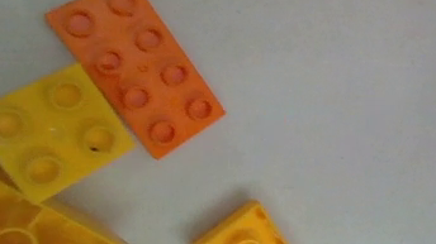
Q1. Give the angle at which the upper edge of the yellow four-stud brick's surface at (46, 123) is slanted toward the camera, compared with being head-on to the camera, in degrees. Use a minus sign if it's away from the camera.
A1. 2

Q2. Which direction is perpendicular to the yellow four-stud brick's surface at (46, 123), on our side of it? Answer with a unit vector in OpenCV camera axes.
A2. (0.22, 0.03, -0.97)

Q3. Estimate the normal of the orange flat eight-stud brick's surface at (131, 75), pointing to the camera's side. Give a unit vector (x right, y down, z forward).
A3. (0.26, -0.01, -0.97)

